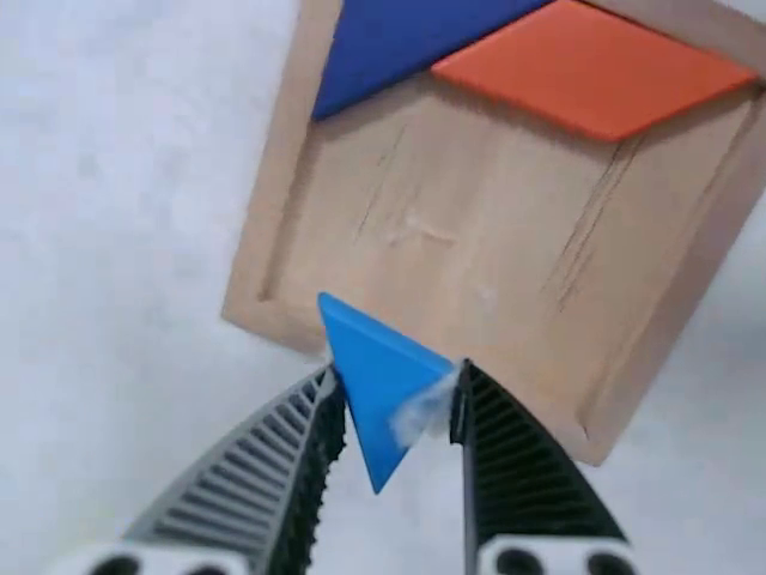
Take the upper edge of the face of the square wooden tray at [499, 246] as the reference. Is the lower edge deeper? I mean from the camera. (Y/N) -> Y
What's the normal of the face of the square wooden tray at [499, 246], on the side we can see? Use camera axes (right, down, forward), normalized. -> (-0.02, 0.38, -0.92)
